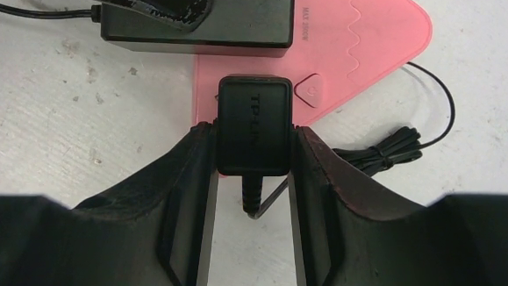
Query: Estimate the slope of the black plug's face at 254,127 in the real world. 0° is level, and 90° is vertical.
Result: 11 degrees.
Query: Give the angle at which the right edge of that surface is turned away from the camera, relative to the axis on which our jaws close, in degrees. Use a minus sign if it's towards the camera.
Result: 3
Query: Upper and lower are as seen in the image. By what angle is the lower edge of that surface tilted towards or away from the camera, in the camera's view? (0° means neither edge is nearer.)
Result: 6 degrees away from the camera.
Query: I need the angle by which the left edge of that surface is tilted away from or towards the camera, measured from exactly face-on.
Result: 3 degrees towards the camera.
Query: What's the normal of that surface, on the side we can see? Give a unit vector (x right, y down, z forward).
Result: x=0.04, y=0.14, z=-0.99
